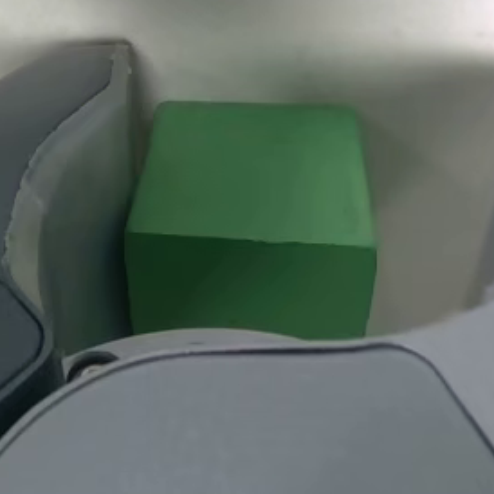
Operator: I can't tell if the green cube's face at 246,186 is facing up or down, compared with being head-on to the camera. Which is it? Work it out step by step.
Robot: Normal (right, down, forward): (0.04, -0.68, -0.73)
Result: up
